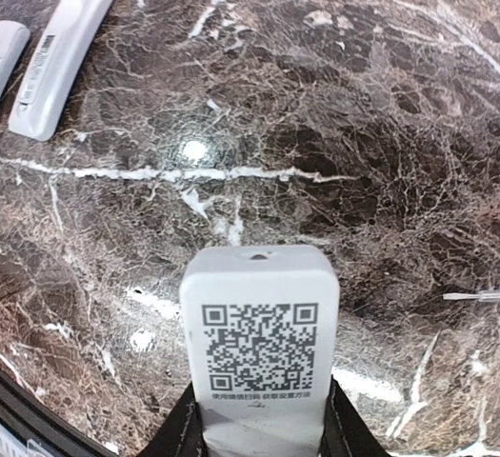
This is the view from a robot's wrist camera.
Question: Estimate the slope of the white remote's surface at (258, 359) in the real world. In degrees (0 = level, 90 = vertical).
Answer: 16 degrees

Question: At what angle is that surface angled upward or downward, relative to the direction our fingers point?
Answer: Upward by 13 degrees

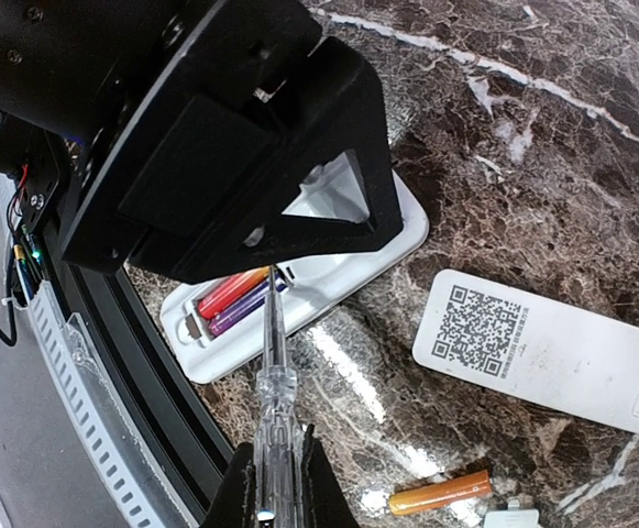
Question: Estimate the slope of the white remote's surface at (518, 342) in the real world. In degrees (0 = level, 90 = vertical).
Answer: 1 degree

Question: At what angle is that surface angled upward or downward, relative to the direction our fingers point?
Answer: Upward by 31 degrees

